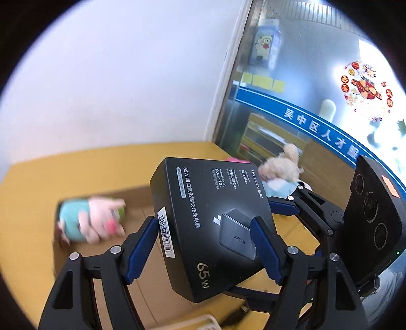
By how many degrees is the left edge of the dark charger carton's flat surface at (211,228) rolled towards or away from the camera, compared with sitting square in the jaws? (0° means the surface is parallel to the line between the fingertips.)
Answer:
Towards the camera by 23°.
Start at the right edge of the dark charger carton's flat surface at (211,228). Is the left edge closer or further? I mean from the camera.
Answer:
Closer.
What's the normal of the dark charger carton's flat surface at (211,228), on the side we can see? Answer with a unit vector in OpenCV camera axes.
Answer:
(0.40, -0.46, -0.79)
